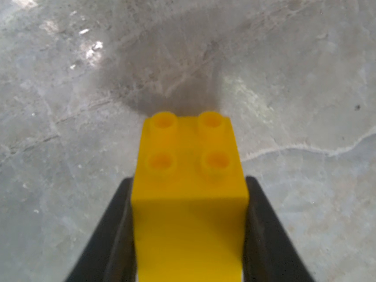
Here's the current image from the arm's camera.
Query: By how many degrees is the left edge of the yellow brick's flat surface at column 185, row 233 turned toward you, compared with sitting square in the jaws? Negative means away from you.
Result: 0
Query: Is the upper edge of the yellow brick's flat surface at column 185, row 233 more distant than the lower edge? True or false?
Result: false
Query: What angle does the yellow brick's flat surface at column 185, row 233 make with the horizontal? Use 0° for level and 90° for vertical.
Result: 6 degrees
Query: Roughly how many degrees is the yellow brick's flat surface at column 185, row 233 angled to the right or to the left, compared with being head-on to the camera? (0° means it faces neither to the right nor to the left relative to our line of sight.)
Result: 0 degrees
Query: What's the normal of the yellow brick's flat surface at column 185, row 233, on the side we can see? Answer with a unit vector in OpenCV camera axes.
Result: x=0.01, y=0.58, z=-0.81
